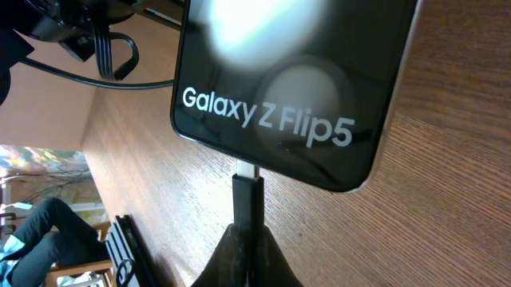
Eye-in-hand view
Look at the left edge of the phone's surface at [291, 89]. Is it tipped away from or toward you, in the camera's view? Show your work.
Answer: Normal (right, down, forward): [-0.49, 0.06, -0.87]
Result: away
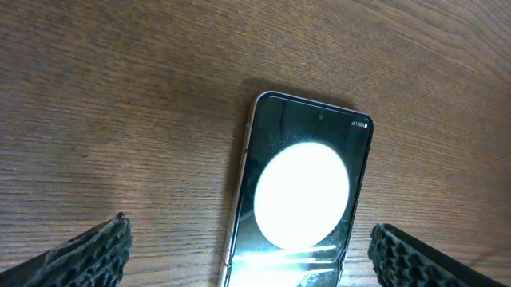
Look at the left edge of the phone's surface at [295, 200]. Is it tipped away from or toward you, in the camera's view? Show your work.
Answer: Normal (right, down, forward): [0.35, 0.14, -0.93]
Result: toward
